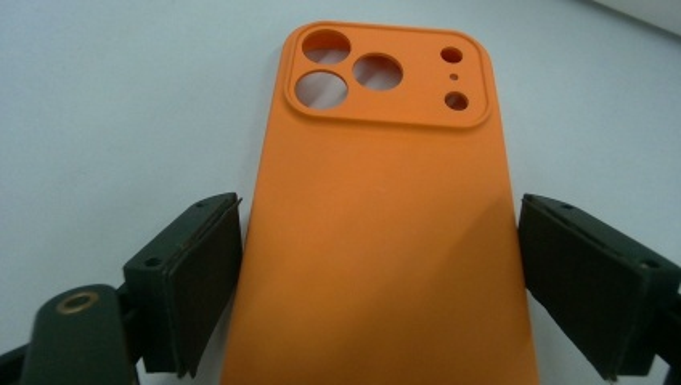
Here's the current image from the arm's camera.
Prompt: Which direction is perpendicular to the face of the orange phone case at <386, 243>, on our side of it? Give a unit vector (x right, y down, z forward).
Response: [0.02, -0.39, -0.92]

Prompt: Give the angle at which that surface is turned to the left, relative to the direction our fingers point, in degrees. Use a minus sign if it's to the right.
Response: -2

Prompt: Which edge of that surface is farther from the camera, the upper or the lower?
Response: Upper

